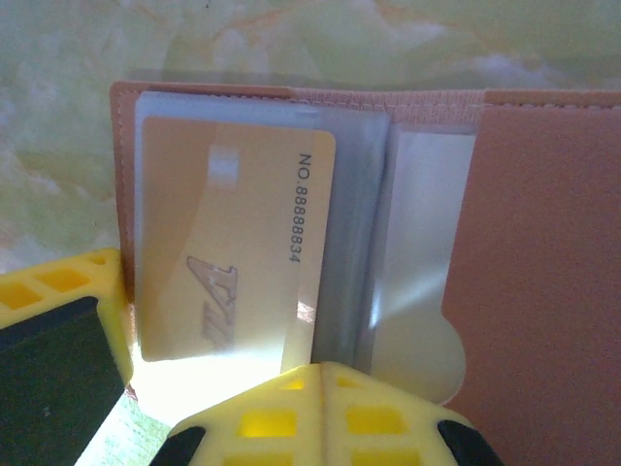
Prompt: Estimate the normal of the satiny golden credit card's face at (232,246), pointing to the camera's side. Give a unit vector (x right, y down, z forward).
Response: x=-0.35, y=0.18, z=-0.92

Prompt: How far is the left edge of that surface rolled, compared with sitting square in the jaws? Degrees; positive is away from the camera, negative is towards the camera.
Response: 20

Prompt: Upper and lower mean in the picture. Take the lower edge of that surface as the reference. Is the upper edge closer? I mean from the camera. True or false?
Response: True.

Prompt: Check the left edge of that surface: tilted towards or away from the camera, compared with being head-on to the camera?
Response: Away from the camera.

